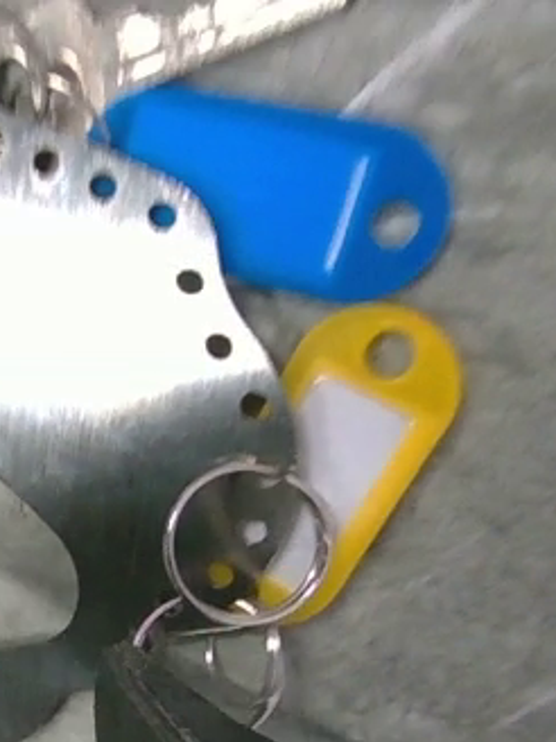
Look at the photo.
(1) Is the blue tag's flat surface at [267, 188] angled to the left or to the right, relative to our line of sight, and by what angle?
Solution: 13° left
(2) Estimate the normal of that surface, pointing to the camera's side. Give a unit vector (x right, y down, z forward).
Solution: x=-0.21, y=0.15, z=-0.97
